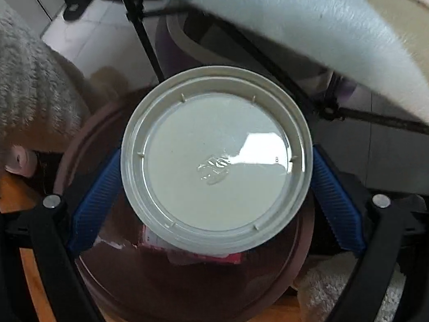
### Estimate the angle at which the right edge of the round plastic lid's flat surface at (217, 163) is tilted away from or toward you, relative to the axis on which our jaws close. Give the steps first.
Normal (right, down, forward): (-0.11, -0.20, -0.97)
Line between the fingertips: (1.00, 0.00, 0.00)
Result: Toward by 6 deg.

